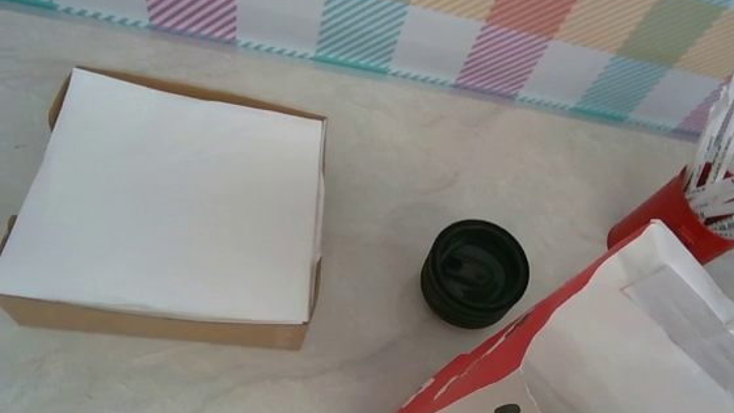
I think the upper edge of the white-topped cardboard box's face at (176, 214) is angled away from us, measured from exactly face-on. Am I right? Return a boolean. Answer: True
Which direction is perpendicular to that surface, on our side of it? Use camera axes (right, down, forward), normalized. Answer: (0.24, -0.55, -0.80)
